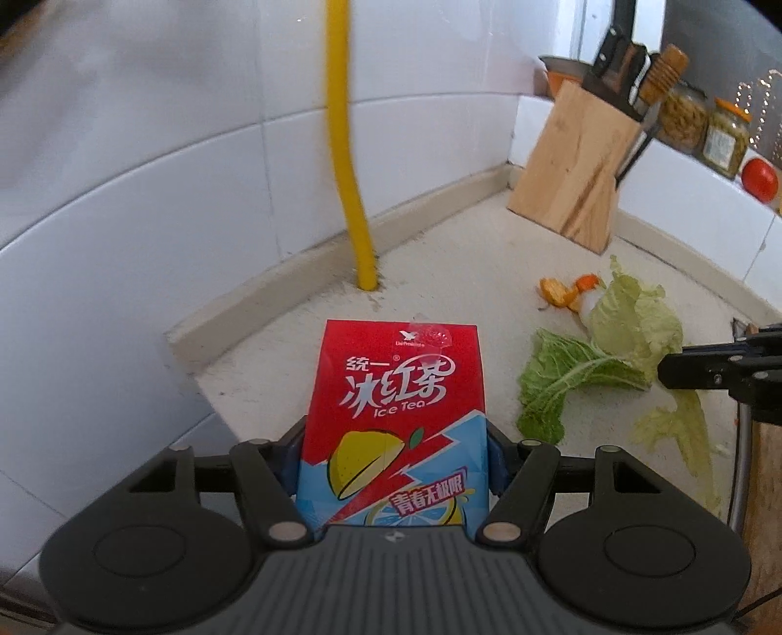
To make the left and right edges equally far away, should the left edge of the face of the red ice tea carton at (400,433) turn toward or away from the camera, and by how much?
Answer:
0 degrees
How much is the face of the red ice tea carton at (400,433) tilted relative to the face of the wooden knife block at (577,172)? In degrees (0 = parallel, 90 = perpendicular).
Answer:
82 degrees
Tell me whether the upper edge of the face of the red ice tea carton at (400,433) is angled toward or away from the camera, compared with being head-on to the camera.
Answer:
away from the camera
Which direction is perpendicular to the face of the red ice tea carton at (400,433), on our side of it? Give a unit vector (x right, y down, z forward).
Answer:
(-0.02, -0.63, -0.78)
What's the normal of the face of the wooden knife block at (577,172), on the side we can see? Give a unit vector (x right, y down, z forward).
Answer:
(-0.68, 0.48, -0.56)
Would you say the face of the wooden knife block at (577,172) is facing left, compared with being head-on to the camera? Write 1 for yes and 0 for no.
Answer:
1
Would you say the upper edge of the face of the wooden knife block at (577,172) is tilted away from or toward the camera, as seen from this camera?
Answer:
toward the camera
